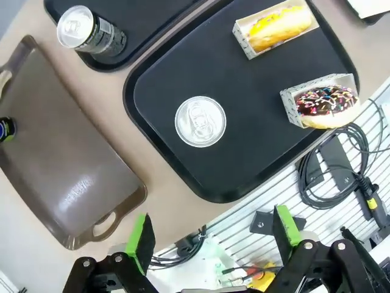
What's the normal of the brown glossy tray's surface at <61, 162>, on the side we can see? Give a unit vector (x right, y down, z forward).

[-0.07, 0.27, -0.96]

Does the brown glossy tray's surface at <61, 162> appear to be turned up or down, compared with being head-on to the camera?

Down.

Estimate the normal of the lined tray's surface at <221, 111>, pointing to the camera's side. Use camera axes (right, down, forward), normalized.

[-0.07, 0.27, -0.96]

